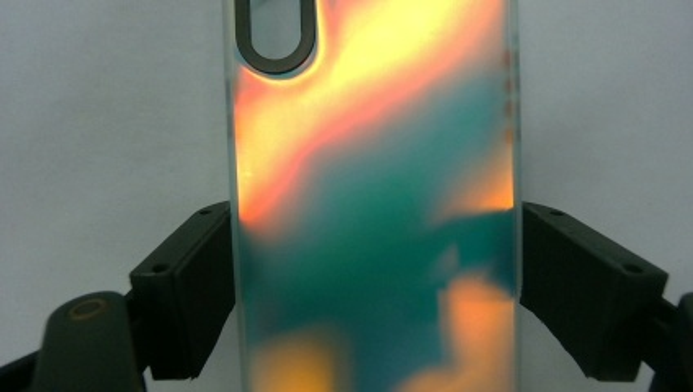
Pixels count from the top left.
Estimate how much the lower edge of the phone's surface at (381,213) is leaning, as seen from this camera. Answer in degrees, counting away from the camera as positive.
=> 6
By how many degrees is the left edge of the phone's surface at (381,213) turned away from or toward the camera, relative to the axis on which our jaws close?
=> 0°
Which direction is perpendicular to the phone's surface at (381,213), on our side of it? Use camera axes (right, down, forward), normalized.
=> [0.01, 0.06, -1.00]
